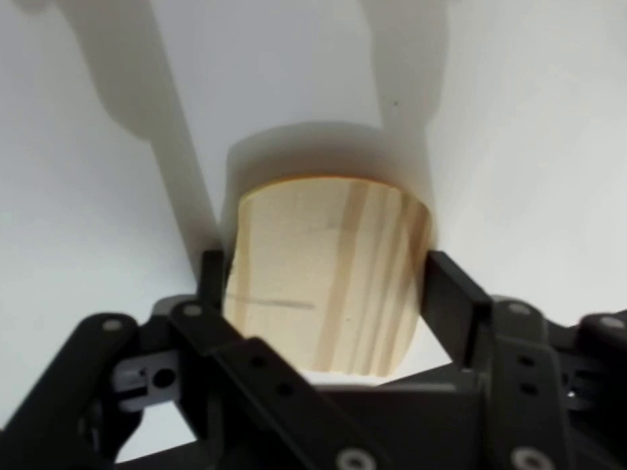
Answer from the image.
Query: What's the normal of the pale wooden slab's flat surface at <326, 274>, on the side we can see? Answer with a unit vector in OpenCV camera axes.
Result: (0.18, 0.33, -0.93)
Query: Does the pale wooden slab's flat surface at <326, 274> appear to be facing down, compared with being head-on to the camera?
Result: yes
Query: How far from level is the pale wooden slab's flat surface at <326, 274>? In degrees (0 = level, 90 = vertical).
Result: 1 degree
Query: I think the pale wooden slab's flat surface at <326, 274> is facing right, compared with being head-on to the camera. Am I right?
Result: yes
